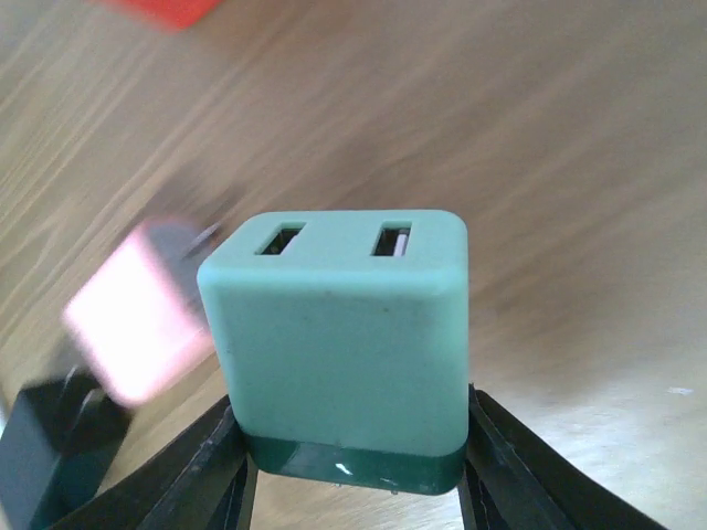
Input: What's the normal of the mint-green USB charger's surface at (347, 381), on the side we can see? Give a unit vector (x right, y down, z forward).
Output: [-0.17, 0.46, -0.87]
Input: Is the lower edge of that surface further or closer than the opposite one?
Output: Further
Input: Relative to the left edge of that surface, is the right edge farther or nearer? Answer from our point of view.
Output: Nearer
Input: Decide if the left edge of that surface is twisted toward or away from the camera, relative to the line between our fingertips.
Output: Away
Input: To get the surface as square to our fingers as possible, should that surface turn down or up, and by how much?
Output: Turn it 2 degrees up
